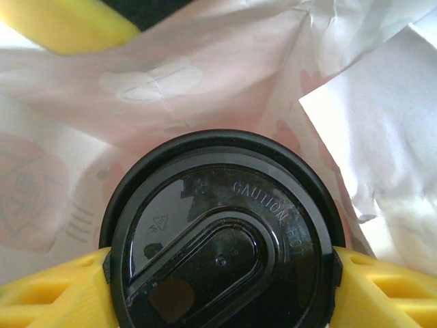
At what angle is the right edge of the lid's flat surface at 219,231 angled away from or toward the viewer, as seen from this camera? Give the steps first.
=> Normal (right, down, forward): [0.00, -0.10, -0.99]
Result: 0 degrees
